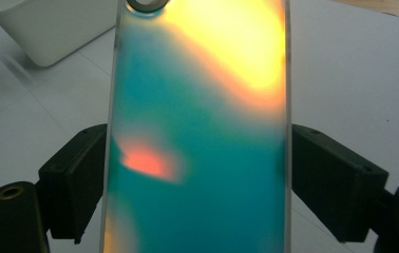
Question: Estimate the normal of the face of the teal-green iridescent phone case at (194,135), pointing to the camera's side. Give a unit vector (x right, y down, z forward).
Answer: x=0.10, y=-0.09, z=-0.99

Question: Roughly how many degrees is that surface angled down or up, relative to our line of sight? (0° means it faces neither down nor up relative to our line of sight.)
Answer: 3 deg up

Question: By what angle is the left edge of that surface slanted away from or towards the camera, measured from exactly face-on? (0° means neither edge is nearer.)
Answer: 5 deg towards

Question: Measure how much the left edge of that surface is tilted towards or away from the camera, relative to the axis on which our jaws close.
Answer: 1 deg away

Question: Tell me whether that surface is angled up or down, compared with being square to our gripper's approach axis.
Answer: up

